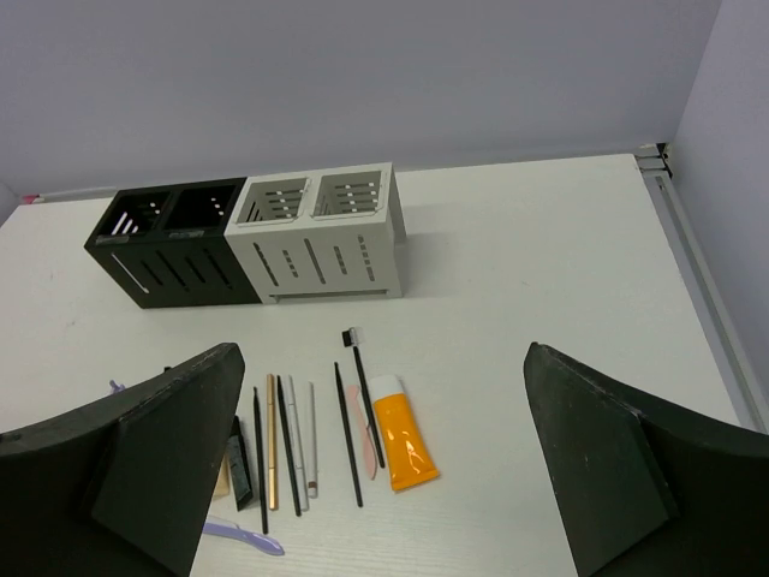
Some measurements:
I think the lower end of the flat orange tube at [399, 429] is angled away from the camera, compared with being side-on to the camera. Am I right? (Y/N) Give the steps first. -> Ends: lower [417, 485]; upper [382, 376]
Axis, upper to lower (right, down, forward): [0.28, 0.77, -0.58]
Result: N
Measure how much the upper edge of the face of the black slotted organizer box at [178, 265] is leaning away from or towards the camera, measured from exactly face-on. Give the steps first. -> Normal (right, down, forward): [-0.07, 0.78, -0.62]
Result: Towards the camera by 53 degrees
